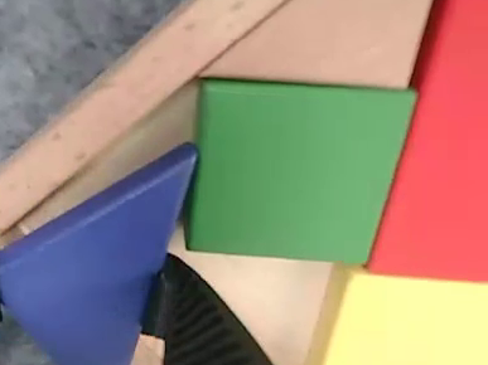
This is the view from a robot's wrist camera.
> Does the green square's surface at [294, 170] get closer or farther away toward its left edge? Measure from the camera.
Closer
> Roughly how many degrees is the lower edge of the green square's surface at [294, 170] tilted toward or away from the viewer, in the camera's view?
27 degrees away from the viewer
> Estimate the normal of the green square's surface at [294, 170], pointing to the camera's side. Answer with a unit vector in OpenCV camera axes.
(0.17, 0.45, -0.87)
